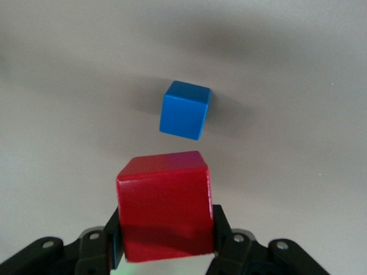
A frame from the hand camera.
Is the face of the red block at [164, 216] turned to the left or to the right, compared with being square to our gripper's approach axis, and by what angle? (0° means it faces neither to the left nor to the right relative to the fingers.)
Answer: right by 1°
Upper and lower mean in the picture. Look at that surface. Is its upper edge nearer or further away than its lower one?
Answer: nearer
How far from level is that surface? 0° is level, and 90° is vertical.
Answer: 29°
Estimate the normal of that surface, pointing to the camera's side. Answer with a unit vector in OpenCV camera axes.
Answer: (0.00, 0.07, -1.00)
